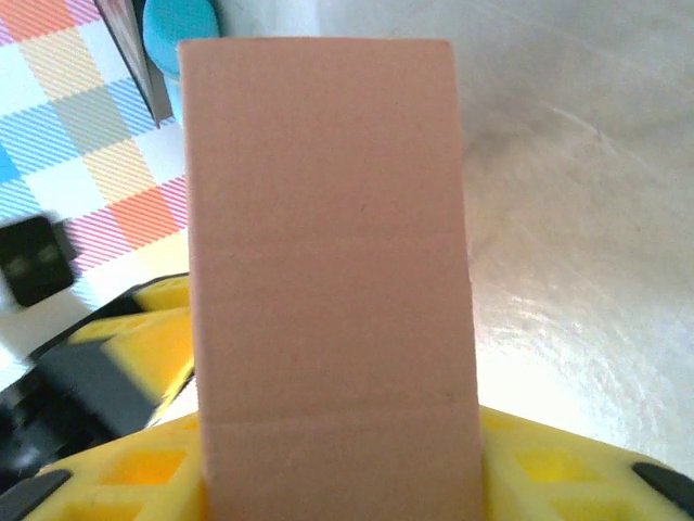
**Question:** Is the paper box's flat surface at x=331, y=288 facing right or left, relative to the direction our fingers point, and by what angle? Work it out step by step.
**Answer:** Normal (right, down, forward): [0.09, -0.02, -1.00]
Fingers: [-0.01, -0.44, 0.90]
Result: 6° right.

